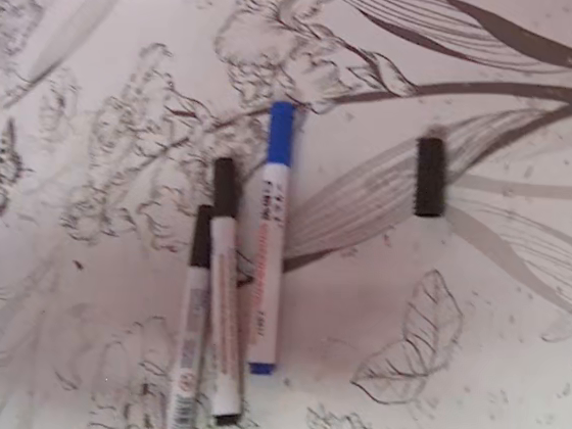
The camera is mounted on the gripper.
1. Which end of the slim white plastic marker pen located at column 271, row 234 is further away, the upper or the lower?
the upper end
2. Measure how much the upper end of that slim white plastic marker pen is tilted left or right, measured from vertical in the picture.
right by 4 degrees
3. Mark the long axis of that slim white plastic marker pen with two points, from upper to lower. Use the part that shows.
column 282, row 102 and column 260, row 374
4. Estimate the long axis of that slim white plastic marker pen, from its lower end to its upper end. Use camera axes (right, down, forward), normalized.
[0.07, -0.98, 0.18]
